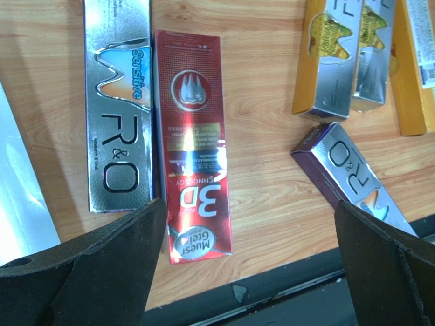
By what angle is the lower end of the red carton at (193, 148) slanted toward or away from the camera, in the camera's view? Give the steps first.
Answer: Ends: lower (201, 260); upper (185, 30)
Axis, upper to lower (right, down, forward): (0.07, 1.00, 0.00)
Result: toward the camera by 3 degrees
